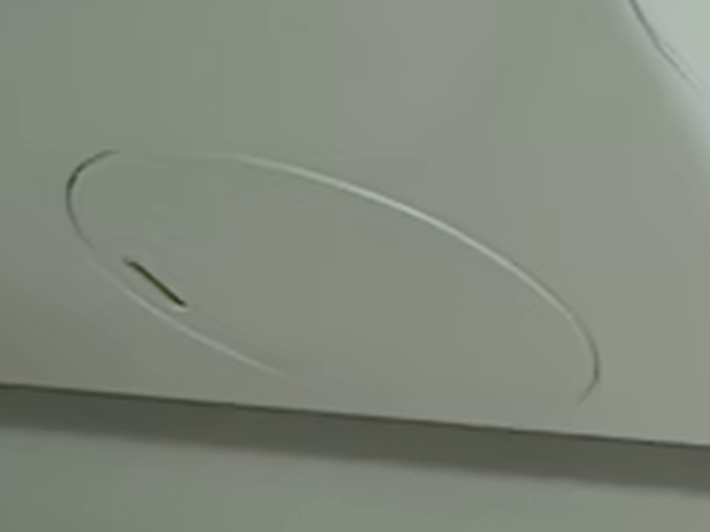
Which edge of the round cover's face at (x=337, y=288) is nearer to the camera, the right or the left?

the right edge

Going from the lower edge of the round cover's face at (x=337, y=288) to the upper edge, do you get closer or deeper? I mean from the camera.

closer

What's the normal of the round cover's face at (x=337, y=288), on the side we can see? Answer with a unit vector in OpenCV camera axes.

(-0.36, 0.84, -0.40)

